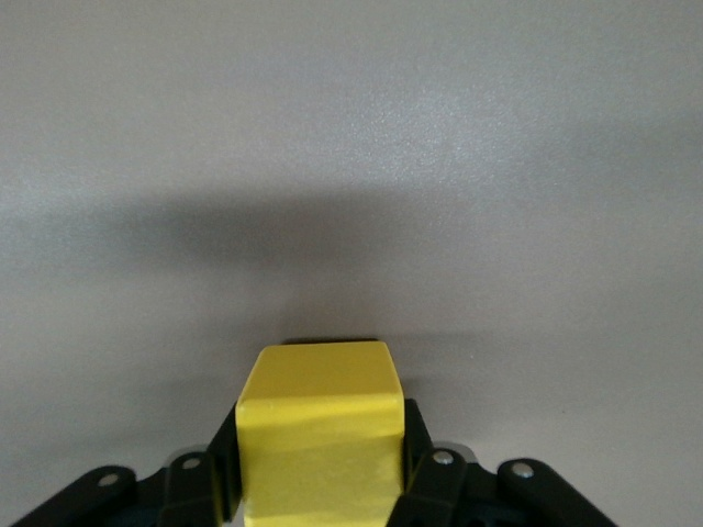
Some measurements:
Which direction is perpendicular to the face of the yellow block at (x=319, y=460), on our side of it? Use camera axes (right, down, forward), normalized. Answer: (0.04, 0.14, -0.99)
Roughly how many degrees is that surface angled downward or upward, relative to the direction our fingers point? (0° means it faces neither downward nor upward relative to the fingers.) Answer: 2° downward
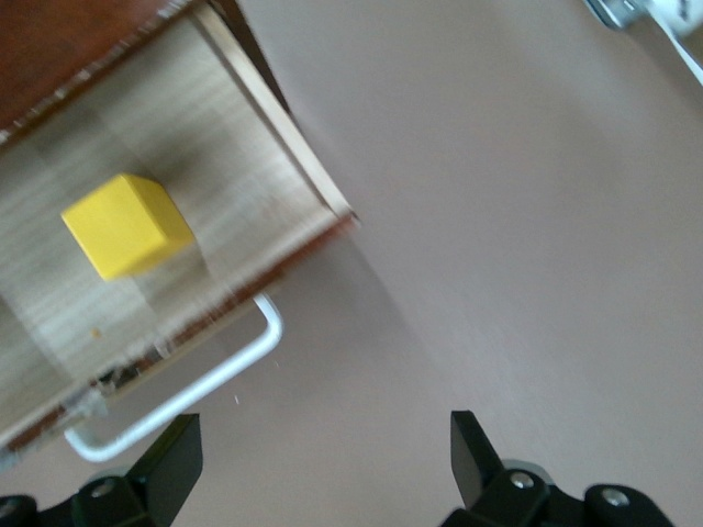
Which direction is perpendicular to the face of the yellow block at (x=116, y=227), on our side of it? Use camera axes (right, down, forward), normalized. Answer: (-0.04, 0.01, -1.00)
